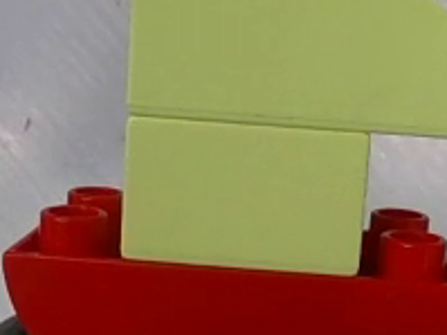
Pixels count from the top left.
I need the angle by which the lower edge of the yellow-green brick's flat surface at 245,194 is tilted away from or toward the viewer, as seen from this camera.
11 degrees away
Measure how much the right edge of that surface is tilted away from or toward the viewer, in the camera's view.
4 degrees toward
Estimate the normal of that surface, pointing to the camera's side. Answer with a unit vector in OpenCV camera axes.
(-0.10, 0.16, -0.98)
